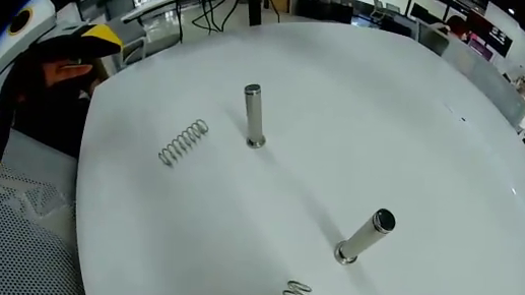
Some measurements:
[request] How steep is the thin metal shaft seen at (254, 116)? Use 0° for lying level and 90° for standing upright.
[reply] 87°
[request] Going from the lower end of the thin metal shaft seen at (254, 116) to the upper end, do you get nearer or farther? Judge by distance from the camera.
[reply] nearer
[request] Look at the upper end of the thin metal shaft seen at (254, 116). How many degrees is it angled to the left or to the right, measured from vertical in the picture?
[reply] 3° left
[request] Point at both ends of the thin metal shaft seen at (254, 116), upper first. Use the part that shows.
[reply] (253, 84) and (256, 147)
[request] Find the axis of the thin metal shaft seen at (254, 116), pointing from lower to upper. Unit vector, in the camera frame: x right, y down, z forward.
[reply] (-0.01, -0.67, -0.74)
